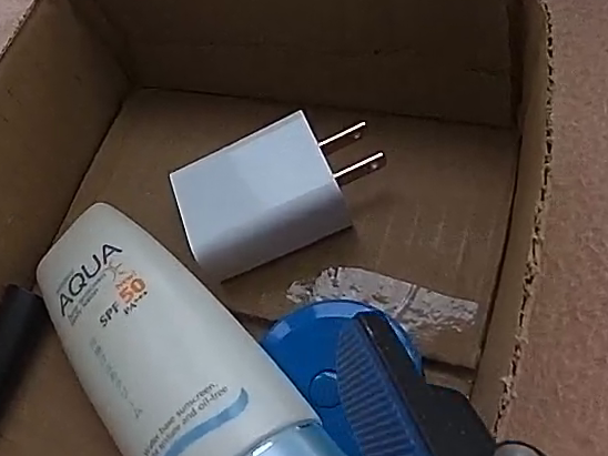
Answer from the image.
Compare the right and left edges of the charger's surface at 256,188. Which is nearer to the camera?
the right edge
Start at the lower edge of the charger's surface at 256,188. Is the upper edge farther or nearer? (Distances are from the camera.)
farther
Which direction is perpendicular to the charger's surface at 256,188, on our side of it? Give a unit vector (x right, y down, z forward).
x=-0.24, y=-0.41, z=-0.88
